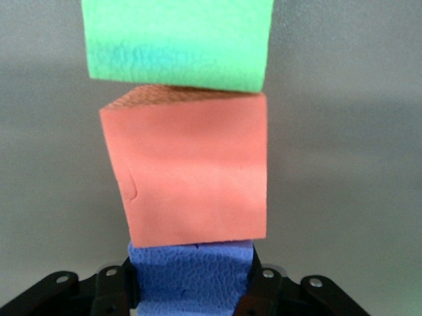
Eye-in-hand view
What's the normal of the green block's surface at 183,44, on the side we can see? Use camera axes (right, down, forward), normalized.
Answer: [0.02, 0.45, -0.89]
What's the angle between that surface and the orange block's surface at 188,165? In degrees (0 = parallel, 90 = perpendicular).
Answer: 4°
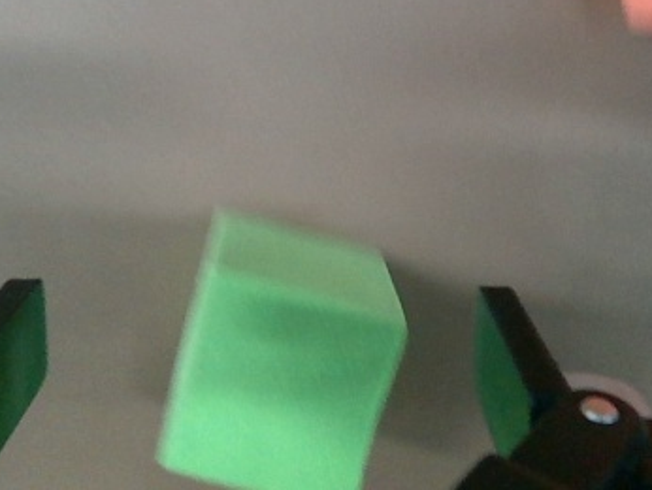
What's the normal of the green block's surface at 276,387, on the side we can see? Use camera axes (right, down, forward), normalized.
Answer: [0.01, 0.39, -0.92]
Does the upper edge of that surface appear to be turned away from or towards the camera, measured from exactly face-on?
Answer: towards
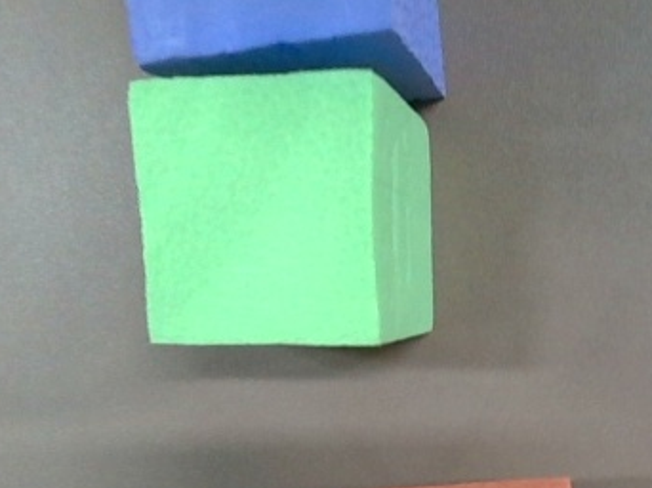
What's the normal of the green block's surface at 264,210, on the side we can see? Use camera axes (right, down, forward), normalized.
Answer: [-0.34, -0.06, -0.94]
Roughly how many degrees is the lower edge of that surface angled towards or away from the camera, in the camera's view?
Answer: 6° towards
